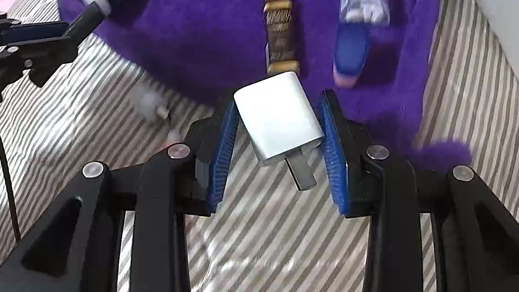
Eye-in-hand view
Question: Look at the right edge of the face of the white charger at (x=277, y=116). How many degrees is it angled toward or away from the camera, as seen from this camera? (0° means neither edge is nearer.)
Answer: Toward by 3°

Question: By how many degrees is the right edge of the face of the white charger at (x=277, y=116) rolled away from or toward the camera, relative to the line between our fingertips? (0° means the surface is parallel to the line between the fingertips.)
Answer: Toward by 3°

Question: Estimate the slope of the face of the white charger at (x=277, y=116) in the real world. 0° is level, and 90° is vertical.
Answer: 5°

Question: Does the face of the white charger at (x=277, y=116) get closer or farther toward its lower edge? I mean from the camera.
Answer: Closer

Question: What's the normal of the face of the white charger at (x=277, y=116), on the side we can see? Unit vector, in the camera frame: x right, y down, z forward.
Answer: [-0.11, -0.13, -0.98]

